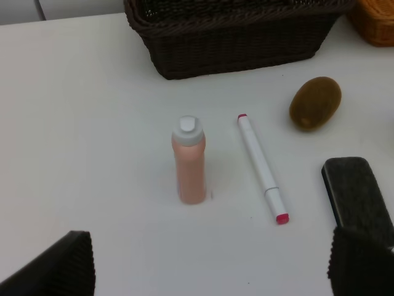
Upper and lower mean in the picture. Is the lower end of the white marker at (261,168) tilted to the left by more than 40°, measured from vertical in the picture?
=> No.
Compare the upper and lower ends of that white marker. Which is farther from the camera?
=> Upper.
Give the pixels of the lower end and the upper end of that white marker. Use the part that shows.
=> (284,223) and (240,114)
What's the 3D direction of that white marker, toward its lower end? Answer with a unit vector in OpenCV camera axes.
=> x=0.23, y=0.78, z=-0.59
